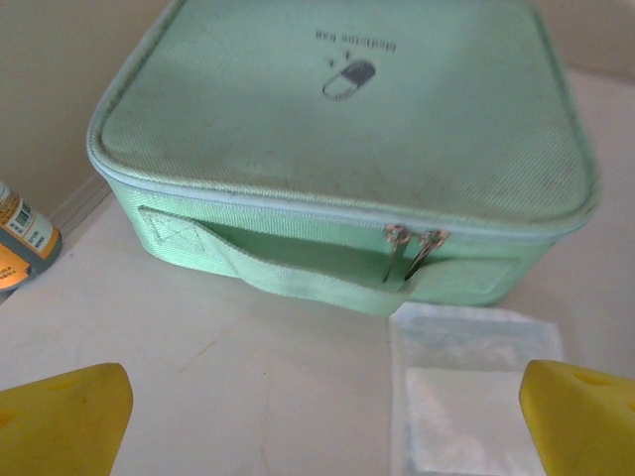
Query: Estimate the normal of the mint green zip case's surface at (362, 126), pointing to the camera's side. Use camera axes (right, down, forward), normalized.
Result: (0.02, -0.56, -0.83)
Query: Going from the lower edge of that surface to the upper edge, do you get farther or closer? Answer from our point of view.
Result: farther
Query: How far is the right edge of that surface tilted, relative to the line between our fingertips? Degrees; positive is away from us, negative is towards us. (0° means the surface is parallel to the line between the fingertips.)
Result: 3
